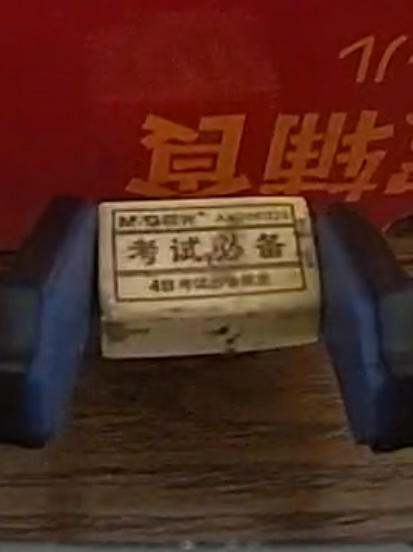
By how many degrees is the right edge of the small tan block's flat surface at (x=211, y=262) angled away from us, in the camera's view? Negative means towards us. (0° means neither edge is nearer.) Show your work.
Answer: Normal (right, down, forward): [0.03, -0.53, -0.85]
Result: 2
